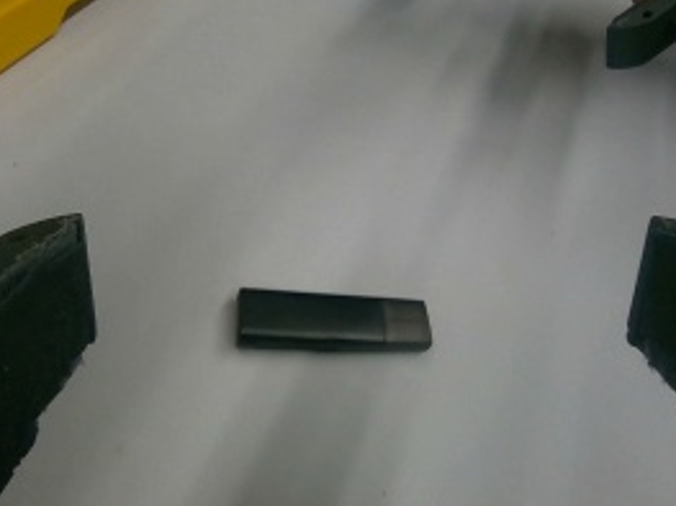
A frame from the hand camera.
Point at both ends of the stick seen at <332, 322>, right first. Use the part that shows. <430, 327> and <236, 317>
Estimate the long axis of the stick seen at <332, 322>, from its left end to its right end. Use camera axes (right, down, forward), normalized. (0.96, 0.07, 0.26)
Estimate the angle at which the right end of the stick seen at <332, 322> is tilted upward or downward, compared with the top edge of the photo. Down by 3 degrees
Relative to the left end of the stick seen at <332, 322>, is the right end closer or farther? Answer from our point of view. Farther
